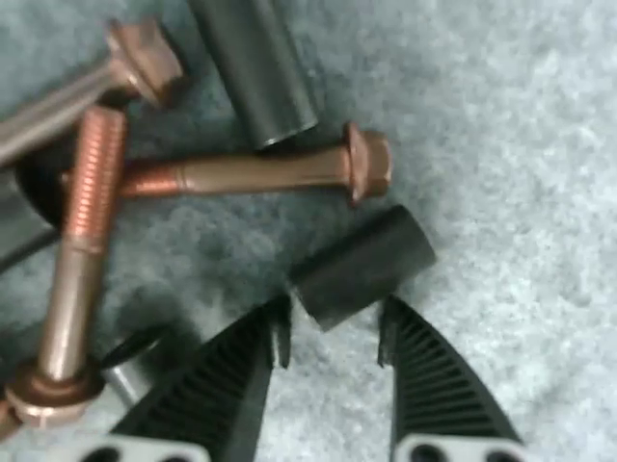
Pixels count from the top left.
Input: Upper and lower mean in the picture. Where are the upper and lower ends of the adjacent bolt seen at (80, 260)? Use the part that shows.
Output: (110, 109) and (50, 426)
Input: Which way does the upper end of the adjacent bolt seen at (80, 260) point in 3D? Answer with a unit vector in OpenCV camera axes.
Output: [0.30, -0.93, -0.24]
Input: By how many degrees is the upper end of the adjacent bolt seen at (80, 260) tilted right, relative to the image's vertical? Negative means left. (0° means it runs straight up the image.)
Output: 11
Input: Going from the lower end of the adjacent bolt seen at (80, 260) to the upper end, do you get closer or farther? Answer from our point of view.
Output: closer
